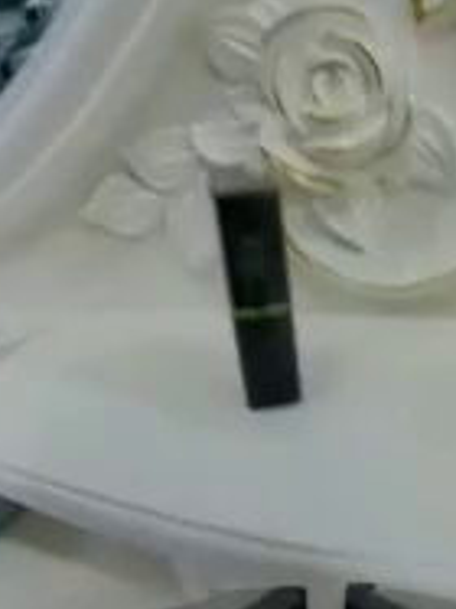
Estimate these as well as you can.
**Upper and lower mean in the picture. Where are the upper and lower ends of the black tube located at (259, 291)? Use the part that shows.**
(245, 171) and (274, 407)

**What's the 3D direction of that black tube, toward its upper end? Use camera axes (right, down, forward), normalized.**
x=-0.14, y=-0.92, z=-0.36

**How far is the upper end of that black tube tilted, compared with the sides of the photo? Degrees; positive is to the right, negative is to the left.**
-7

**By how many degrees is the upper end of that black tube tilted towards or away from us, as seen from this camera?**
21 deg towards us

